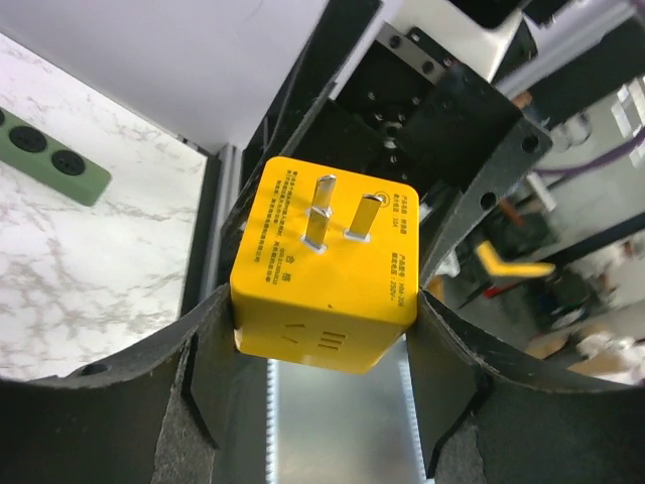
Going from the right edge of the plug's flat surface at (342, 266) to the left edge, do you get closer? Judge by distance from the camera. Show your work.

Normal (right, down, forward): (0.15, -0.53, -0.83)
Result: Yes

